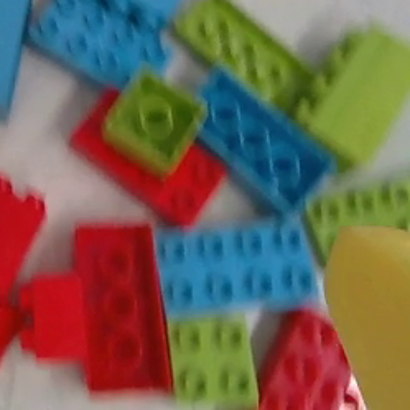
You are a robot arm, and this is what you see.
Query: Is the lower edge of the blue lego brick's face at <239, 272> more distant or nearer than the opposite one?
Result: Nearer
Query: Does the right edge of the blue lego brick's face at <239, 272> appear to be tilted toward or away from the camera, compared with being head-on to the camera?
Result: Away from the camera
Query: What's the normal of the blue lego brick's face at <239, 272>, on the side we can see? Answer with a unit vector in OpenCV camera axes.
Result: x=0.25, y=-0.22, z=-0.94
